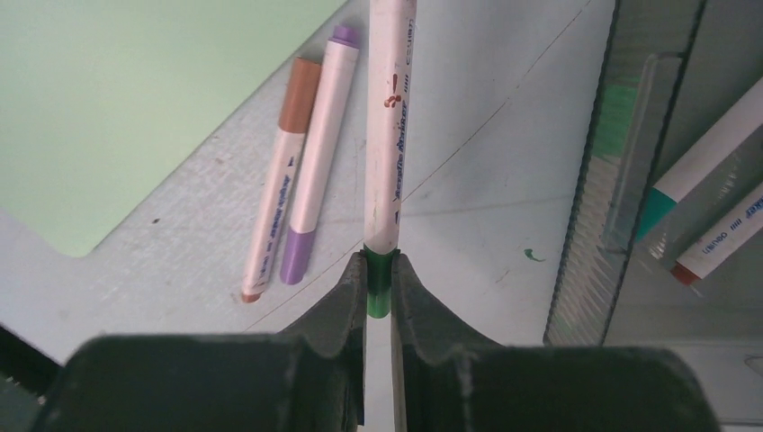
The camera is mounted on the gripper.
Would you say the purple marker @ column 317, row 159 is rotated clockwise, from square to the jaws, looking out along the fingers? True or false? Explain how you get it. Ends: upper column 345, row 26; lower column 291, row 284
Axis, lower to upper (right, down, forward): [0.26, -0.89, -0.37]
Fingers: [0.00, -0.78, 0.63]
Result: true
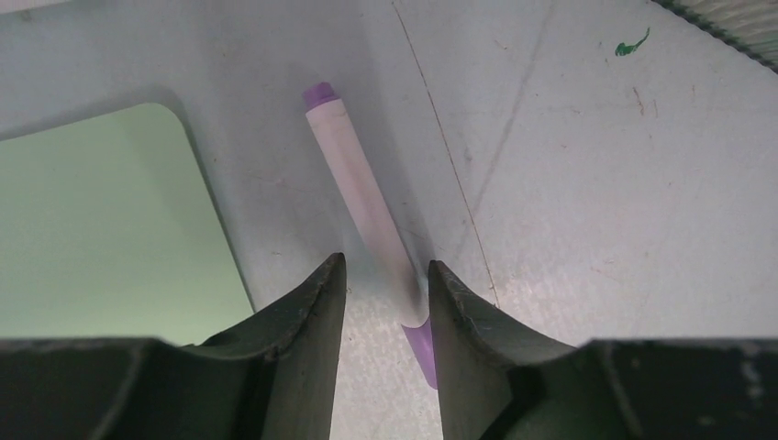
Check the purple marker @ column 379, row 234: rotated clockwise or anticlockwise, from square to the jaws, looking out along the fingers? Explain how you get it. Ends: upper column 315, row 85; lower column 443, row 385
Axis, lower to upper (right, down, forward): [-0.37, -0.89, -0.28]
Fingers: [0.00, -0.77, 0.64]
Result: anticlockwise
